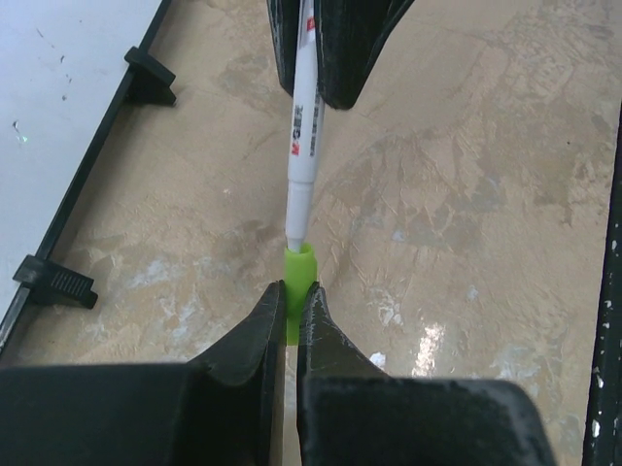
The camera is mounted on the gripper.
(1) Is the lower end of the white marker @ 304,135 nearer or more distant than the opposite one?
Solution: More distant
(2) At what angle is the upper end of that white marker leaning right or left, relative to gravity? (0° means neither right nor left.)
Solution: Right by 1 degree
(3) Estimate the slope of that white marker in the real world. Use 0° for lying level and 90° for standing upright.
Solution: 52 degrees
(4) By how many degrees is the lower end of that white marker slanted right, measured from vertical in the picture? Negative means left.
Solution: -3
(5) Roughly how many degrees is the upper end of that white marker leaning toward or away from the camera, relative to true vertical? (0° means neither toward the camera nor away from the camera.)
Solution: Away by 38 degrees
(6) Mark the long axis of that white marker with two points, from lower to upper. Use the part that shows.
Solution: 297,252 and 312,0
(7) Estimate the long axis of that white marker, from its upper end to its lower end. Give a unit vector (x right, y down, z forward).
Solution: x=-0.06, y=0.92, z=0.40
